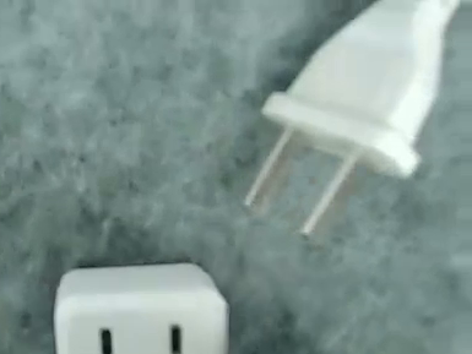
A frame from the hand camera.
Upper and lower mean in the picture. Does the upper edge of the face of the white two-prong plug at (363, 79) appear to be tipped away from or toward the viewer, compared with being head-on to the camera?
away
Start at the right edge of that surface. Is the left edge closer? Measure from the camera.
no
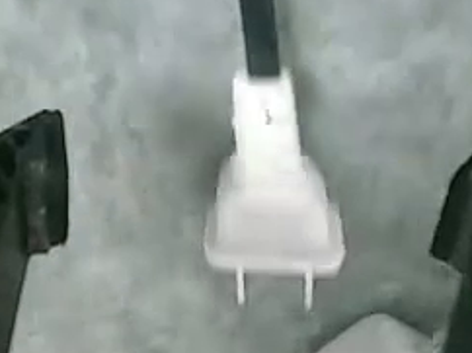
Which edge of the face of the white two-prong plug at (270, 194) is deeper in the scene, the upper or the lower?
lower
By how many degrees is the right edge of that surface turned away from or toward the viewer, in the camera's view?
toward by 4 deg
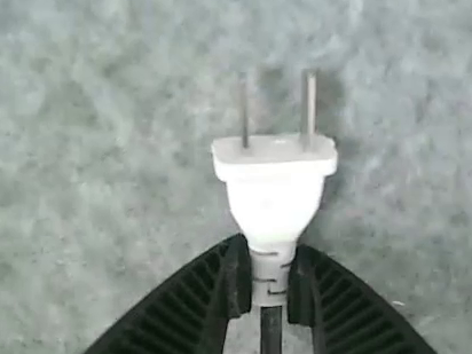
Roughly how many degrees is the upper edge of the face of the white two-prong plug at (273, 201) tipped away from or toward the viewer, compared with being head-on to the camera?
toward by 40 deg
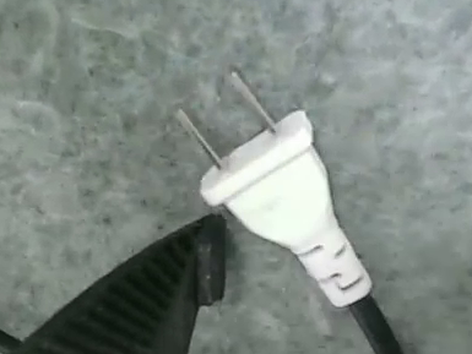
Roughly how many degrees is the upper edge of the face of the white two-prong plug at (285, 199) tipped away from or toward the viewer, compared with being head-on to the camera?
toward by 28 deg
